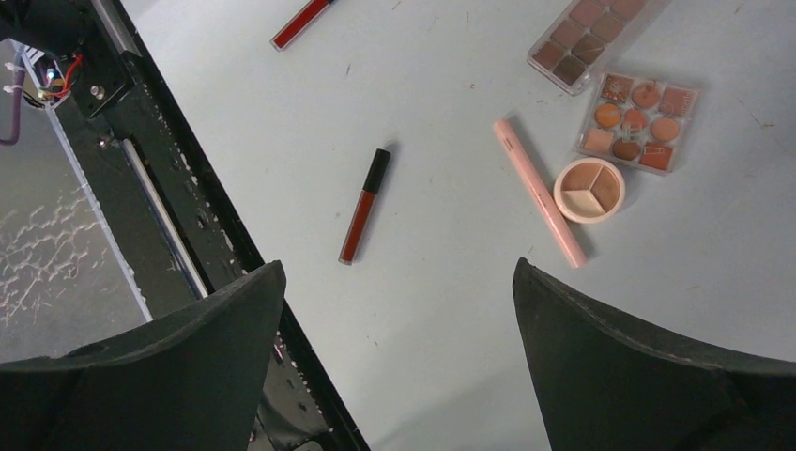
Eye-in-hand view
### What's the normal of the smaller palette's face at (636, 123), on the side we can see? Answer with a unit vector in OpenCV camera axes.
x=-0.26, y=-0.06, z=-0.96

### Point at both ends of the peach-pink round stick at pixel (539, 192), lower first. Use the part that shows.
(581, 266) and (498, 121)

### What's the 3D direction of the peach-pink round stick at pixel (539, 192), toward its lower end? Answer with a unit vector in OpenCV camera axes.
x=0.45, y=0.88, z=-0.16

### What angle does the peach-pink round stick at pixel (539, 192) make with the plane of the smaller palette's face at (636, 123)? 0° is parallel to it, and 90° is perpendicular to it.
1 deg

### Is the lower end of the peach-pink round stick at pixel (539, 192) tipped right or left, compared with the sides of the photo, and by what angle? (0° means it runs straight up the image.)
right by 30 deg

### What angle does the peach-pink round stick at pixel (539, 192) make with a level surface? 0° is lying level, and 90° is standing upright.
0 deg

